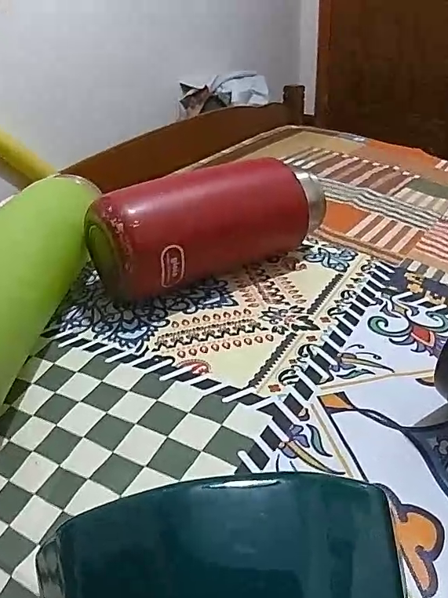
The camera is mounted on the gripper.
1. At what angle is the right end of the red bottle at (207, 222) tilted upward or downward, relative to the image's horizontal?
17 degrees up.
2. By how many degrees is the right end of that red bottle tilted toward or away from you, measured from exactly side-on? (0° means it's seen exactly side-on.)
29 degrees away.
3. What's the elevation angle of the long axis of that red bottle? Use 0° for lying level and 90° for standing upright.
3 degrees.
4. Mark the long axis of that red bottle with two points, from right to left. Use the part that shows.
(323, 192) and (94, 264)
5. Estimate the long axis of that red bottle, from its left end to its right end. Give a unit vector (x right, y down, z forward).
[0.83, -0.35, 0.43]
